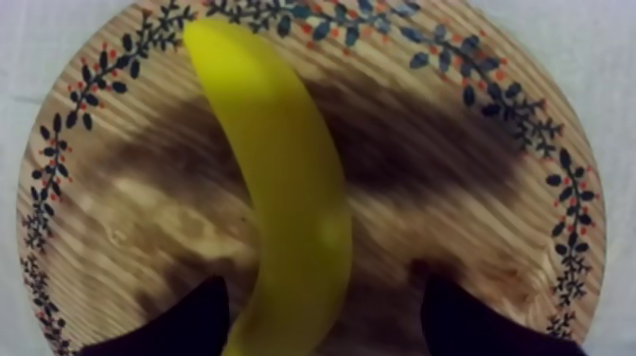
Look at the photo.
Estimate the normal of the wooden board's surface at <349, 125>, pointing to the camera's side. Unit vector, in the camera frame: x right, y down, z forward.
[-0.07, 0.23, -0.97]
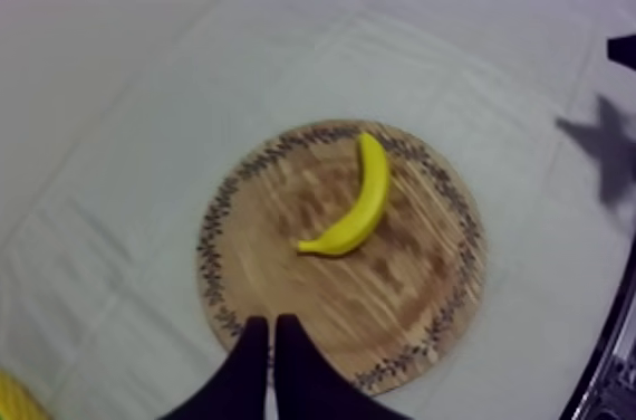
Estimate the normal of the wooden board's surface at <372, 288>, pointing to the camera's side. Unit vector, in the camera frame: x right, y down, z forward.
[-0.11, -0.35, -0.93]
